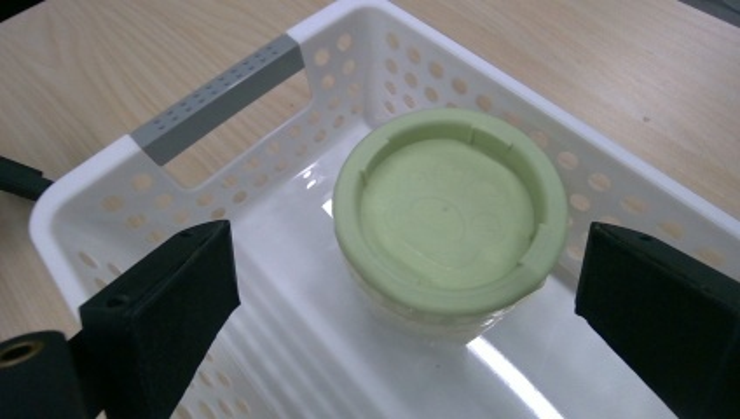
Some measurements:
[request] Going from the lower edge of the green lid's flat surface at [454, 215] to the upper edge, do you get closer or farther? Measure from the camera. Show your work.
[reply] Normal (right, down, forward): [-0.07, -0.44, -0.89]
Result: farther
